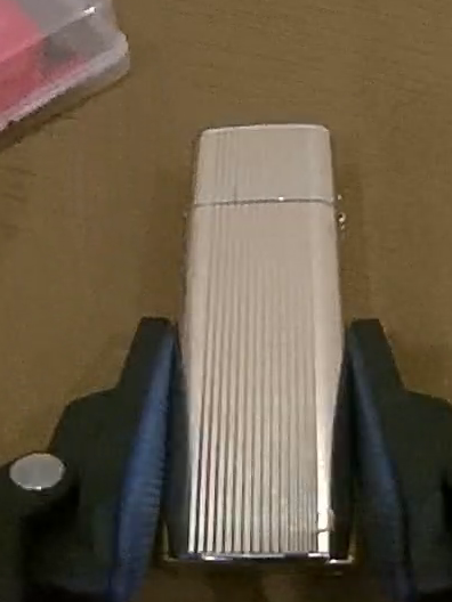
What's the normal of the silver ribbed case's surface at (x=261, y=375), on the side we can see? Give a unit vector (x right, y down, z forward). x=-0.07, y=-0.48, z=-0.87
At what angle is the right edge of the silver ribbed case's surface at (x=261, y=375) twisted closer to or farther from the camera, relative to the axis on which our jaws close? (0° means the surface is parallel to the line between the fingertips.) 2° closer
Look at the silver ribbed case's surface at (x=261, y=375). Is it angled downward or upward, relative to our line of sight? up
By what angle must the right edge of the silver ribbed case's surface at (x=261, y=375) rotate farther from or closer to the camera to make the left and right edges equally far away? turn it 2° farther from the camera
